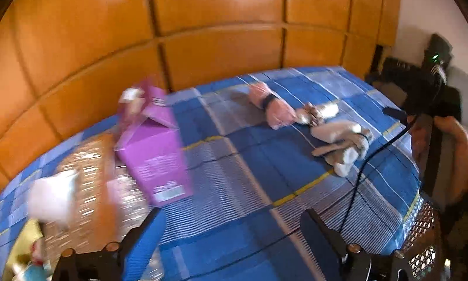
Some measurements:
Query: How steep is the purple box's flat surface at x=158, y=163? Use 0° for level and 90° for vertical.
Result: 89°
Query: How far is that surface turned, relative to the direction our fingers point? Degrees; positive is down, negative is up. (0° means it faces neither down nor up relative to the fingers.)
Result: 30
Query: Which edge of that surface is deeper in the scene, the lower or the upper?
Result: lower
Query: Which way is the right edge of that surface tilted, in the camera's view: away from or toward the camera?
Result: away
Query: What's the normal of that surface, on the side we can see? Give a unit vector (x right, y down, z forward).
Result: (0.48, 0.57, -0.67)
